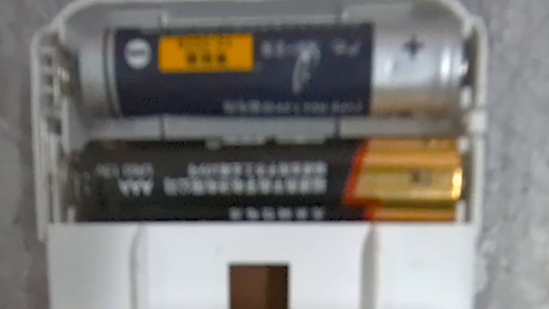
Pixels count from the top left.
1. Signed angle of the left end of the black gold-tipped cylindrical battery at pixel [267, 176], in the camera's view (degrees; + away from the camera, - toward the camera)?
1
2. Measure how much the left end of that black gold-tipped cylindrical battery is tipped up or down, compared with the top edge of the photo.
down by 2 deg
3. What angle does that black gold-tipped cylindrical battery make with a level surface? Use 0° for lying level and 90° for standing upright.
1 deg
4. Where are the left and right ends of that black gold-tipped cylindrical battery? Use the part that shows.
[72, 181] and [464, 171]
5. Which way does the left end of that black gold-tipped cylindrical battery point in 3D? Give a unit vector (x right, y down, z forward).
(-1.00, 0.02, 0.01)
